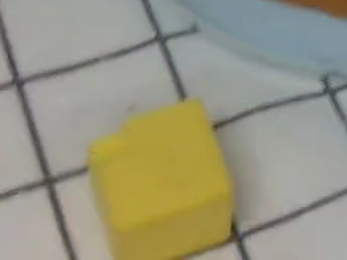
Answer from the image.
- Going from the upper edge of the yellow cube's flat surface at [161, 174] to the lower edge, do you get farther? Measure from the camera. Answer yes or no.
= No
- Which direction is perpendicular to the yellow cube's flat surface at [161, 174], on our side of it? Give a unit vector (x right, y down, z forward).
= (0.01, -0.50, -0.87)
